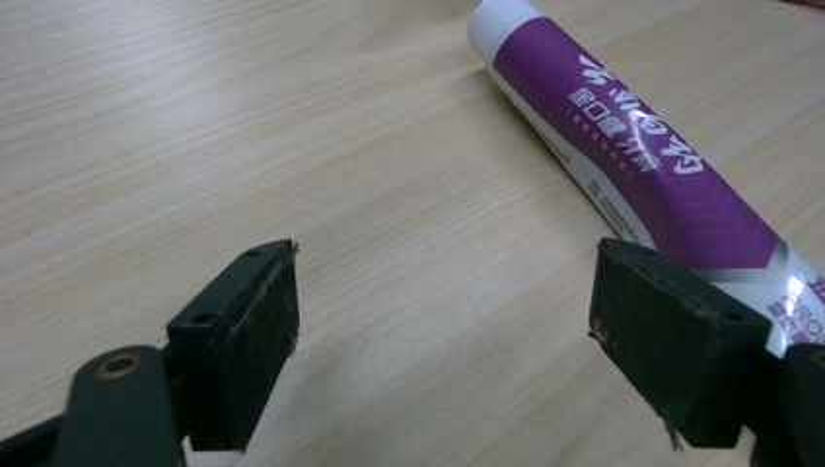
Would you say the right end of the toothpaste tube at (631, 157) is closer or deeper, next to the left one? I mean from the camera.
Closer.

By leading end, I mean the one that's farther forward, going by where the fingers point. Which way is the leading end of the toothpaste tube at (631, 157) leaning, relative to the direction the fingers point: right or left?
Left.

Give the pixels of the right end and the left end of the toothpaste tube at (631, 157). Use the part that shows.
(822, 344) and (478, 7)

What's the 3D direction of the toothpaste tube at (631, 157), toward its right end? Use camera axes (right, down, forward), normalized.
(0.48, 0.77, -0.42)

